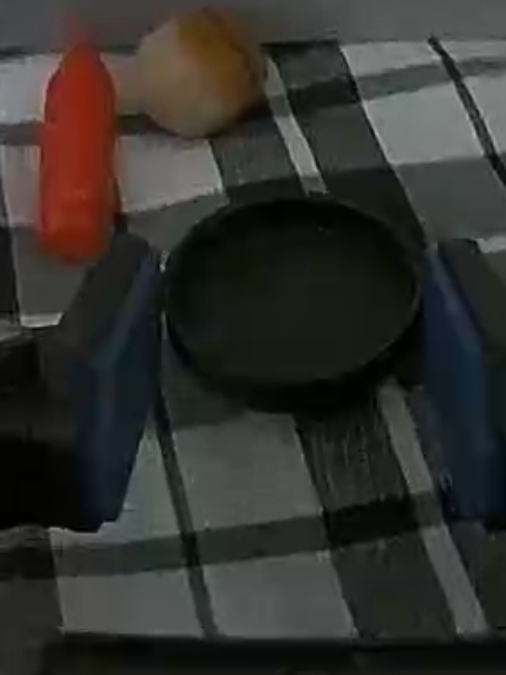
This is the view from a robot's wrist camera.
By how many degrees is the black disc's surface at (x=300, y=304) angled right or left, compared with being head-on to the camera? 1° left
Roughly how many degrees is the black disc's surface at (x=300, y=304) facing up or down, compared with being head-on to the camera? 20° up
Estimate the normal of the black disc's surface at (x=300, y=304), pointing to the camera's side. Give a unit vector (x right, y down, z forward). x=-0.06, y=-0.32, z=-0.95
